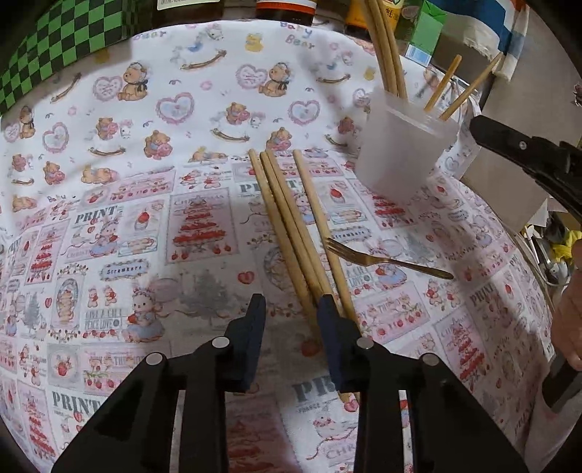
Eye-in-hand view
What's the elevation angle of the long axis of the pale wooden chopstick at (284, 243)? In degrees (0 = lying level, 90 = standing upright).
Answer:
0 degrees
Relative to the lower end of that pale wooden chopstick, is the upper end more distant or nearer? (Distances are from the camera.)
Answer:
more distant
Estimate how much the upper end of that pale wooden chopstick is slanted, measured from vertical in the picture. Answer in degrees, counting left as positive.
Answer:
20
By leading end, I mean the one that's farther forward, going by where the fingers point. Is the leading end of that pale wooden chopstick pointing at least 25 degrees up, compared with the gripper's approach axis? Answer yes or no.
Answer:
yes
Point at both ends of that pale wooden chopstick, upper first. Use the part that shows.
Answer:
(251, 149) and (319, 337)
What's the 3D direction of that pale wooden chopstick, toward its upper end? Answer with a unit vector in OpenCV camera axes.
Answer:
(-0.30, -0.77, 0.56)
